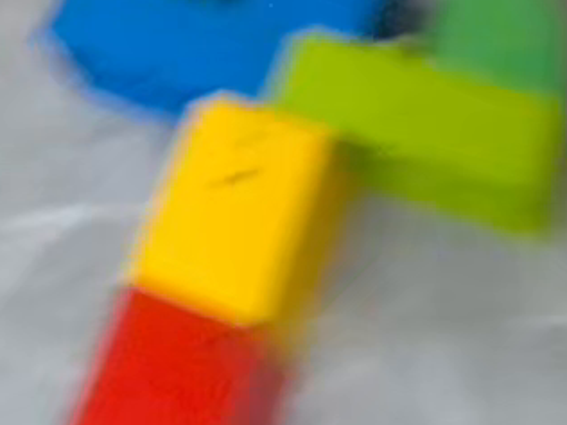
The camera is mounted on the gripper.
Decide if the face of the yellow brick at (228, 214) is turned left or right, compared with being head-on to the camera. left
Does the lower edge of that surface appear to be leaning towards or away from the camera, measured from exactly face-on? towards
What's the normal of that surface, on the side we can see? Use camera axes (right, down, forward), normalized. [-0.28, -0.33, -0.90]
